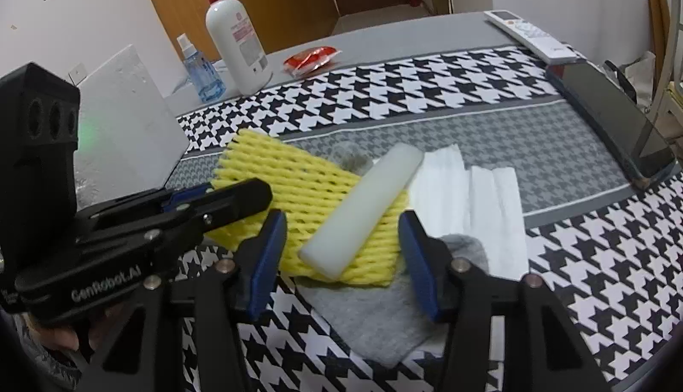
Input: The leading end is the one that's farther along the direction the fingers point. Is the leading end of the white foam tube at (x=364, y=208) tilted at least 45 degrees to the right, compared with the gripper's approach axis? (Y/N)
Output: N
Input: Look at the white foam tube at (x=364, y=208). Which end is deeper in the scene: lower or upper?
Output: Upper
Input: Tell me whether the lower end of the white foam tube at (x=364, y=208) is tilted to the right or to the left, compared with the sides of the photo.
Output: Left
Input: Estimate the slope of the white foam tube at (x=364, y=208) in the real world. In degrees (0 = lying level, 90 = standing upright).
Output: 14 degrees
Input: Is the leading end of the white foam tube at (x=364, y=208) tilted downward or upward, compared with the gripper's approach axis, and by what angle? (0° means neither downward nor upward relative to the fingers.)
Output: Up by 20 degrees
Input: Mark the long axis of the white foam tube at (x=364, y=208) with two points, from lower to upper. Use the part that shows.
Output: (x=314, y=270) and (x=411, y=143)
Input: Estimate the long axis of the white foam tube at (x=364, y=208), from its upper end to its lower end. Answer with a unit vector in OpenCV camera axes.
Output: x=-0.54, y=0.60, z=-0.59
